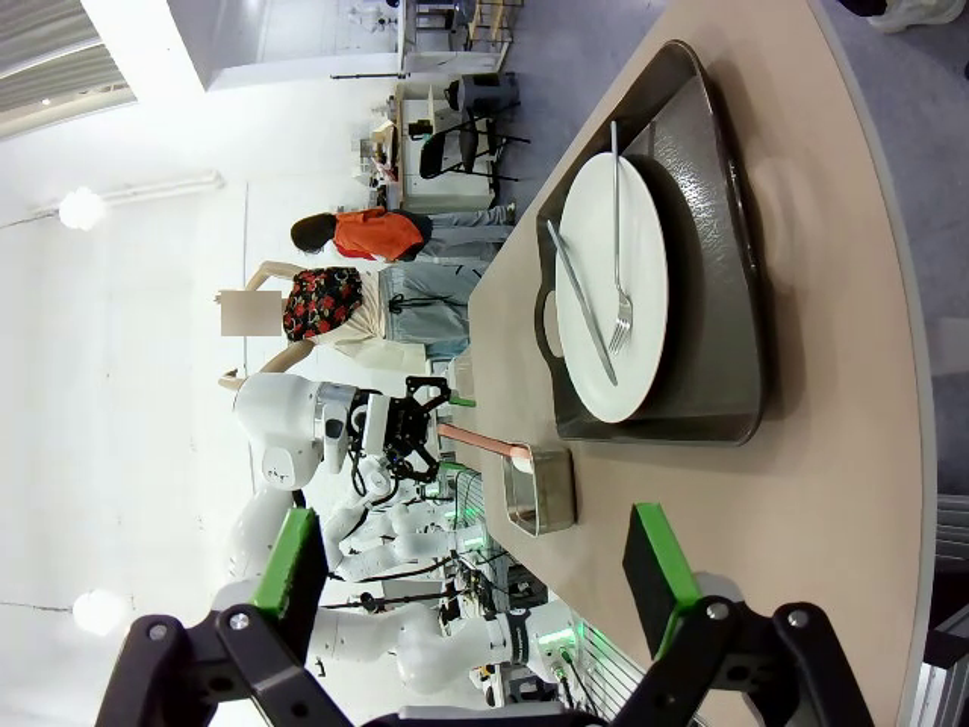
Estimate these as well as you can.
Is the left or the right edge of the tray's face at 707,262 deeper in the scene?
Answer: Left
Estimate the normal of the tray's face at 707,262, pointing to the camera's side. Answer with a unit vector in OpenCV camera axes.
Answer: (-0.96, 0.06, -0.28)
